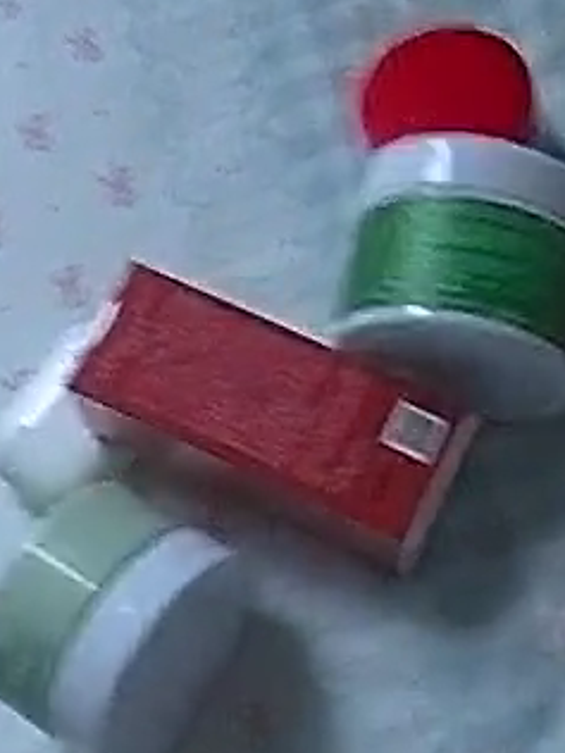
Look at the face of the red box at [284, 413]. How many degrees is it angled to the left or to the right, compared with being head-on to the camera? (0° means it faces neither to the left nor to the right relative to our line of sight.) to the left by 3°
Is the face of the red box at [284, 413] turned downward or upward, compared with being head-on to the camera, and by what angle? upward by 17°
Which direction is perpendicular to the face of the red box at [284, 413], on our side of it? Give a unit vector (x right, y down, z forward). x=-0.05, y=-0.32, z=-0.94
